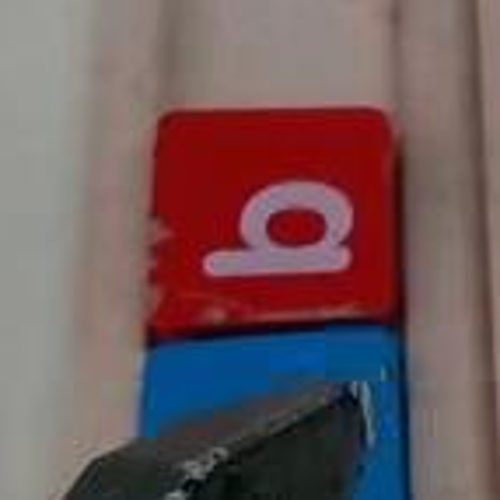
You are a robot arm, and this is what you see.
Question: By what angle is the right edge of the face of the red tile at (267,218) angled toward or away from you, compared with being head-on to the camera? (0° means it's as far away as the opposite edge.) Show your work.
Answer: Normal (right, down, forward): [-0.26, -0.44, -0.86]
Result: Toward me by 16°.

